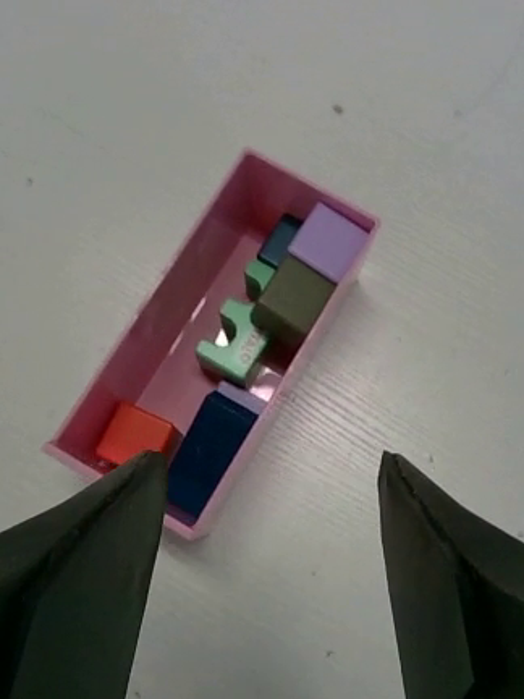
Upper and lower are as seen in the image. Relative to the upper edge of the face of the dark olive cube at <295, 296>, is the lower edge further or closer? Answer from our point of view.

closer

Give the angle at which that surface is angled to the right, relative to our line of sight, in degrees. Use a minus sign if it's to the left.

6

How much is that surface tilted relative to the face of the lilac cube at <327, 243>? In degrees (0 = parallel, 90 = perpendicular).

2 degrees

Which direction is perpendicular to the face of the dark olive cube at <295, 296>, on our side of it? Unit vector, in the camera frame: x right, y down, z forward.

x=0.05, y=-0.18, z=-0.98

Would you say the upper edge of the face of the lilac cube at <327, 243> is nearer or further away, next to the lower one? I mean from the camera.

further away

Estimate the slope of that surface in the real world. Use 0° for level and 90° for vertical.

4 degrees

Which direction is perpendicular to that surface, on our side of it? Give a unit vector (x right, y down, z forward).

x=0.04, y=-0.22, z=-0.98

